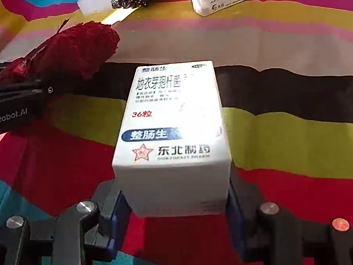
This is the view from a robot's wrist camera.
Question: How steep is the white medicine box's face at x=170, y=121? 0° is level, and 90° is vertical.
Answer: 10 degrees

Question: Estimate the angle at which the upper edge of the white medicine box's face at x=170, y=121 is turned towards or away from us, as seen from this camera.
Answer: 44 degrees away

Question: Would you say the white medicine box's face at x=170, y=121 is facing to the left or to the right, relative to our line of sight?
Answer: left

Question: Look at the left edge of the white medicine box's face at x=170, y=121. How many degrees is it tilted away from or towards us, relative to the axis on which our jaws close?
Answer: 6 degrees away

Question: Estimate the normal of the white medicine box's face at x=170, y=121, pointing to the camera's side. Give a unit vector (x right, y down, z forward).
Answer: (-0.11, -0.66, -0.74)

